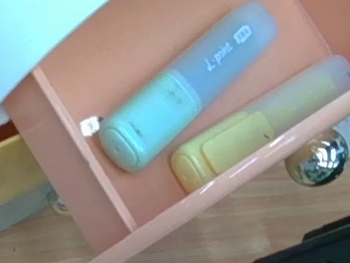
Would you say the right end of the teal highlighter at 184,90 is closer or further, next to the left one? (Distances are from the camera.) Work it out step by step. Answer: Ends: right 269,14; left 110,157
Axis, left to right (right, down, forward): x=0.48, y=-0.44, z=0.76
Result: further
